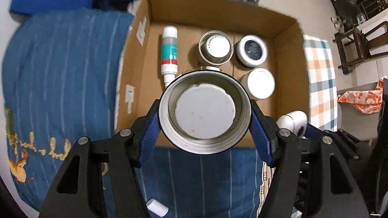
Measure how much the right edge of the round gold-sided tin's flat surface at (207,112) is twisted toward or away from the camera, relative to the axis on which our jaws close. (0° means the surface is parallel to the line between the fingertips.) 1° away
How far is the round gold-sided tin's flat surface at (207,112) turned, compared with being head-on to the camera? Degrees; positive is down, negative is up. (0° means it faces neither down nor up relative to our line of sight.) 6
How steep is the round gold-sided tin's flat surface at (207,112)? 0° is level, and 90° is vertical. 10°
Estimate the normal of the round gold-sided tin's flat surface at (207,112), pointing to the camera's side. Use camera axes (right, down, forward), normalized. [-0.03, 0.09, -1.00]
